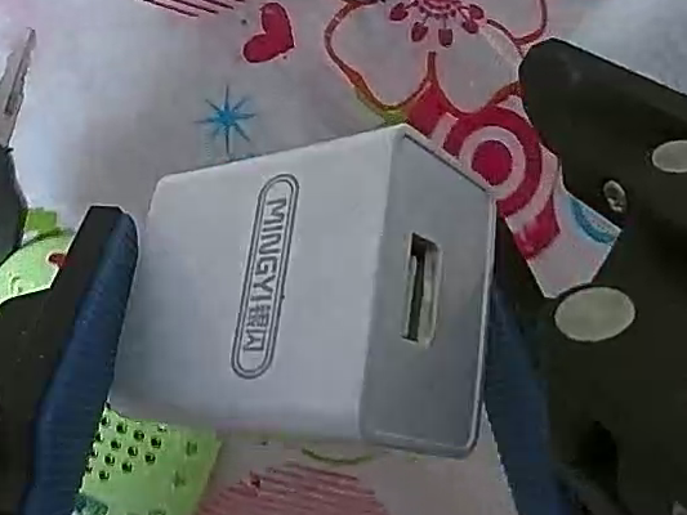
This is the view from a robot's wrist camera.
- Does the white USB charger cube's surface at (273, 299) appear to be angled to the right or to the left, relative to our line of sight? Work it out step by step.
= Normal (right, down, forward): [-0.53, -0.23, -0.82]
Result: Left.
